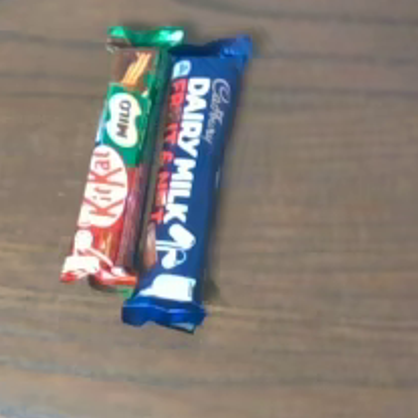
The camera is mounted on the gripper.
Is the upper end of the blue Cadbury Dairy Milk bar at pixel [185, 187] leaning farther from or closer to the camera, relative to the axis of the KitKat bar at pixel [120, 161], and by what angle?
Farther by 2 degrees.
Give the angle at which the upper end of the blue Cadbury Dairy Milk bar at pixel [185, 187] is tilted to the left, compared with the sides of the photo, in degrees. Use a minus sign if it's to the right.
-9
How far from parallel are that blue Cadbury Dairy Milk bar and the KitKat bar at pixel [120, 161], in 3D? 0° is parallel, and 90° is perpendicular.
2 degrees.
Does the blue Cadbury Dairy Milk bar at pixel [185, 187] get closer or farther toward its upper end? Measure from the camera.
Farther.
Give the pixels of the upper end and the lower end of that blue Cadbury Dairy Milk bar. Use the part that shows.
[208, 34] and [162, 330]
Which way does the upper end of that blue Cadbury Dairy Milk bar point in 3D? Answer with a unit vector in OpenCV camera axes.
x=0.12, y=-0.95, z=0.28
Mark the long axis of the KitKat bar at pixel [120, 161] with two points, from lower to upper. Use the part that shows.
[96, 288] and [147, 24]
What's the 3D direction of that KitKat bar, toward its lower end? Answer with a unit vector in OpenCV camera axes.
x=-0.15, y=0.96, z=-0.25
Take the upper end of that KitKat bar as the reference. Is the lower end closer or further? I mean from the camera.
Closer.
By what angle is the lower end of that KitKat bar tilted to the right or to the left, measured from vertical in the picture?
Left by 11 degrees.
